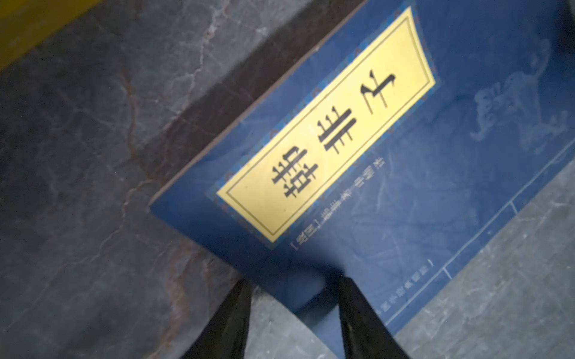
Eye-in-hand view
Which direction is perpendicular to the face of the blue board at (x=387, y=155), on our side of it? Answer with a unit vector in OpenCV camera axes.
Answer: (0.21, 0.23, -0.95)
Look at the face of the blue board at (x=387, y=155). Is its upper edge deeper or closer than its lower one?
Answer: closer
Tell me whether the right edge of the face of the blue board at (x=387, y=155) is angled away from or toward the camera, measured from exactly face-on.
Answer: away from the camera
